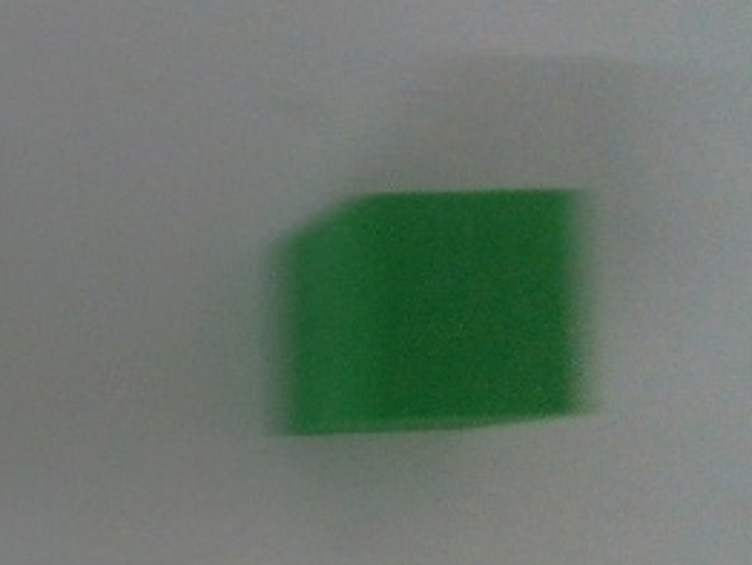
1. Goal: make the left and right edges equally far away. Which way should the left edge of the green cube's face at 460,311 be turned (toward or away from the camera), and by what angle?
turn it 24 degrees away from the camera
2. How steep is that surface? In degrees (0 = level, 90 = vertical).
6 degrees
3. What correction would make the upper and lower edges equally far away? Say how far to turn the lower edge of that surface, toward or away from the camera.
turn it 6 degrees away from the camera
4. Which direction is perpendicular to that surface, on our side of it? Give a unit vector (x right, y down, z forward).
x=0.36, y=-0.11, z=-0.93
